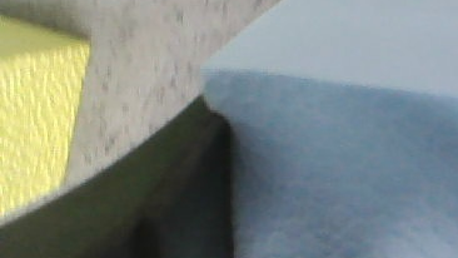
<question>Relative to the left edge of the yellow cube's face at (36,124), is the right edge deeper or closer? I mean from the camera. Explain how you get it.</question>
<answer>Normal (right, down, forward): [0.89, 0.31, -0.34]
Result: Deeper</answer>
